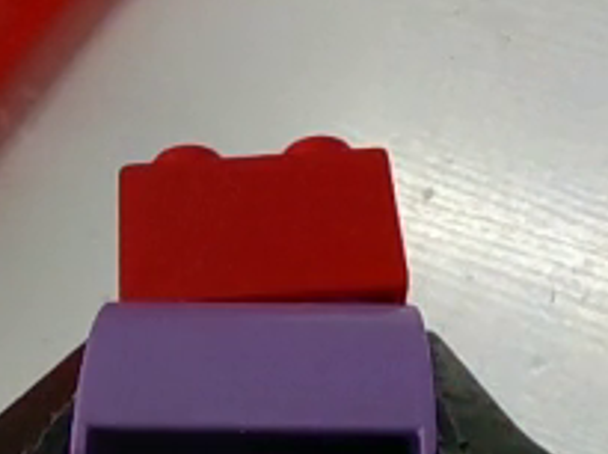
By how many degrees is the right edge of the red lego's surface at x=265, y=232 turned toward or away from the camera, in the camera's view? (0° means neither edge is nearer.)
3° toward
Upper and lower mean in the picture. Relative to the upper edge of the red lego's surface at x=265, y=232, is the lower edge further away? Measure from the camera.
no
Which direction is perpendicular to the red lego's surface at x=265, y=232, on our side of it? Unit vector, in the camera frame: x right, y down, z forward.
[-0.01, -0.54, -0.84]
